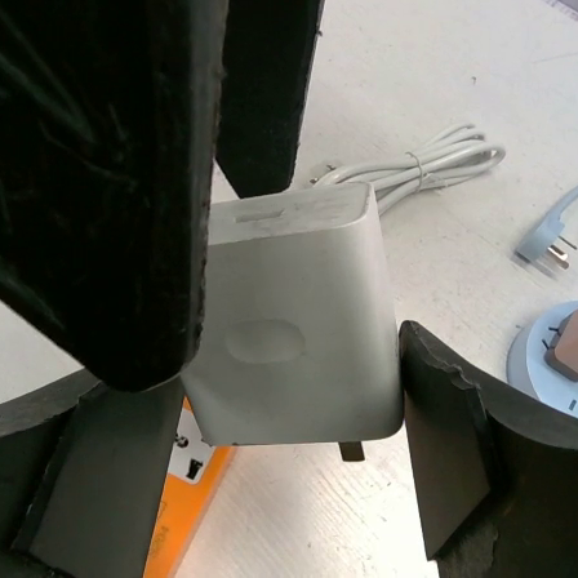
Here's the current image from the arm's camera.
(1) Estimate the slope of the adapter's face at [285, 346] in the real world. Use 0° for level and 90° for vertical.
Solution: 58°
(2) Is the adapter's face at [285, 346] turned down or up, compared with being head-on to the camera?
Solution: down
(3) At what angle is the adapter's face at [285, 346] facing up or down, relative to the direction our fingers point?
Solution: up by 23°
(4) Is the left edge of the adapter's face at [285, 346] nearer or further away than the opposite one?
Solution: further away
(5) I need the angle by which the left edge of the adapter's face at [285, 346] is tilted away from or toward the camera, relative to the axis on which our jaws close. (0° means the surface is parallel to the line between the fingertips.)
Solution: away from the camera by 8°
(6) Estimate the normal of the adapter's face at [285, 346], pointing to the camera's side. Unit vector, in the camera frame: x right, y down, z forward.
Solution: [-0.19, 0.49, -0.85]
